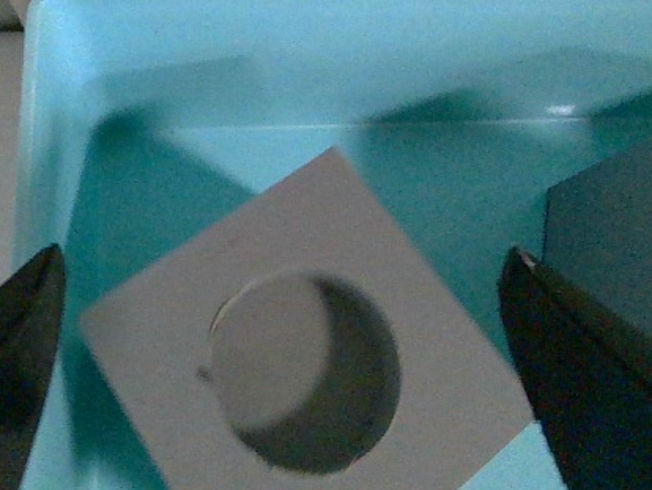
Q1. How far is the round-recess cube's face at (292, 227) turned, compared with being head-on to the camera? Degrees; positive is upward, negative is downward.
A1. 15

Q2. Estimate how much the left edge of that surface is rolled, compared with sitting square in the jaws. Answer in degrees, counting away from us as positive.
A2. 0

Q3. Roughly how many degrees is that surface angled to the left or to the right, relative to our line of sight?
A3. To the right by 9°.

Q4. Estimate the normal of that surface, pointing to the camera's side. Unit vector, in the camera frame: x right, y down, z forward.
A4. x=0.20, y=-0.23, z=-0.95

